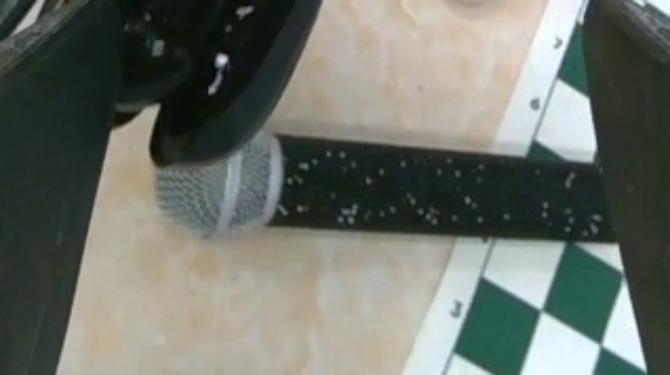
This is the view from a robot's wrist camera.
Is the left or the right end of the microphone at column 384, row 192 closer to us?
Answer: left
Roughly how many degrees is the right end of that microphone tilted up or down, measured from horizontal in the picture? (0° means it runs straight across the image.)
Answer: down by 3 degrees
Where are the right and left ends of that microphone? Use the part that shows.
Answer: column 614, row 203 and column 155, row 181
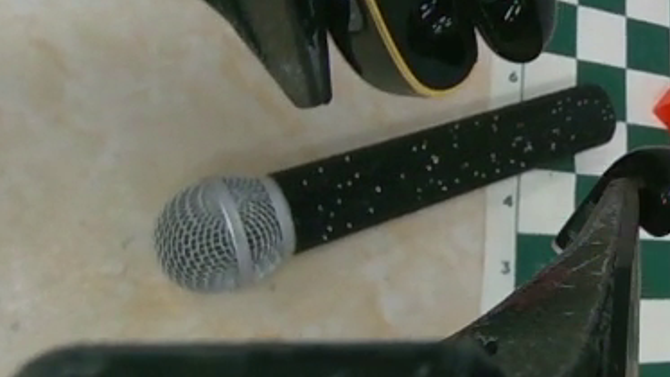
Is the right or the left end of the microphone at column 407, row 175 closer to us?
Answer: left
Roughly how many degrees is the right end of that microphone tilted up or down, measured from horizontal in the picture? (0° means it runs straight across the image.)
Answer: up by 19 degrees
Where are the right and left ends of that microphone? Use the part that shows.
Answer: column 613, row 106 and column 158, row 258
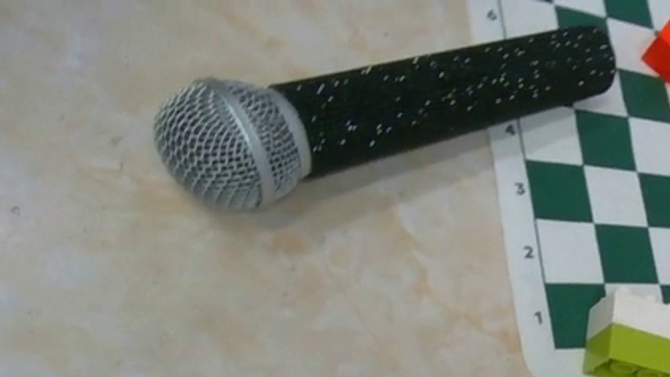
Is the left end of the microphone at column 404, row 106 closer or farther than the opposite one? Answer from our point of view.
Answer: closer
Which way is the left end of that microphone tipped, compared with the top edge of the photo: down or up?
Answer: down
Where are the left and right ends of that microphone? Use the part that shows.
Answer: column 166, row 167 and column 614, row 53
